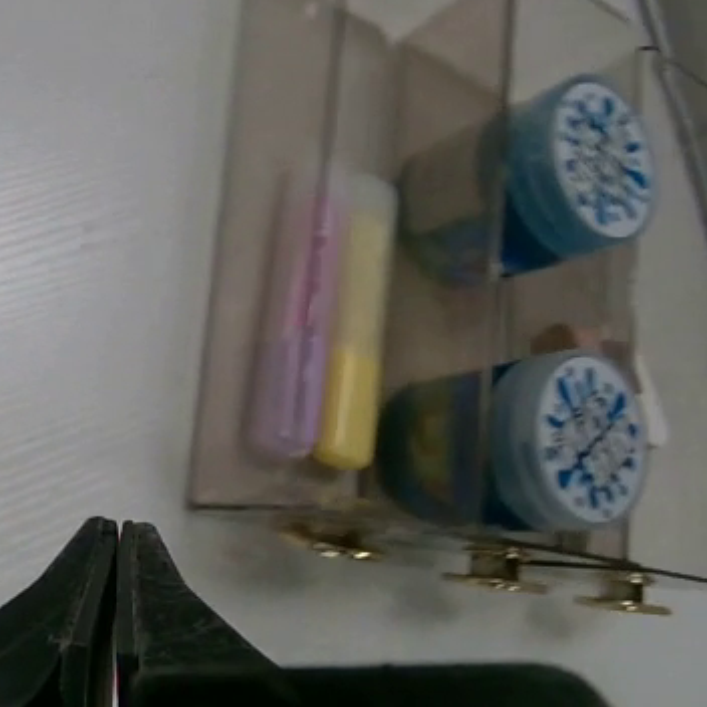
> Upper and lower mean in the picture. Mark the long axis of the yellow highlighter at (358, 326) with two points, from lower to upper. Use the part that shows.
(341, 469) and (376, 175)
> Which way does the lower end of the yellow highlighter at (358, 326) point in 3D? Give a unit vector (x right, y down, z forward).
[-0.10, 0.92, -0.37]
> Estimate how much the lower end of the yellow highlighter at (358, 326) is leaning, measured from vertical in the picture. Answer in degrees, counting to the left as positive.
7
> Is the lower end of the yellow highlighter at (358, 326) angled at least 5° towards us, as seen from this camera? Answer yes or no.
Yes.
